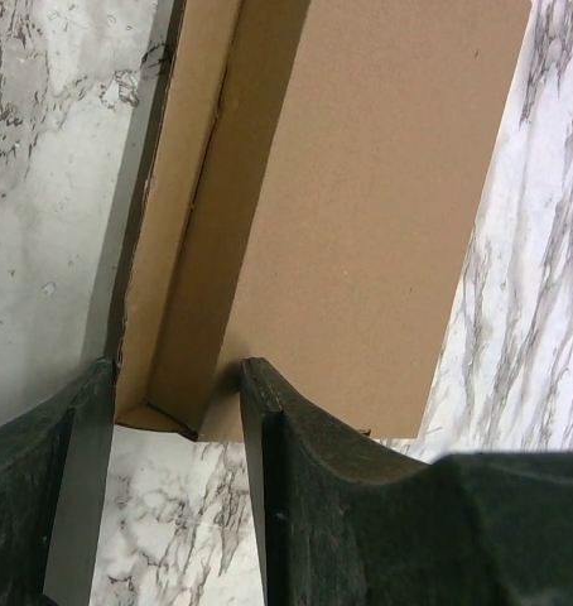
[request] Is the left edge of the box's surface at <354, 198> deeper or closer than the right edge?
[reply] Closer.
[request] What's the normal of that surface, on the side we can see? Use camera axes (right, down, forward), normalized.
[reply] (0.71, 0.19, -0.68)
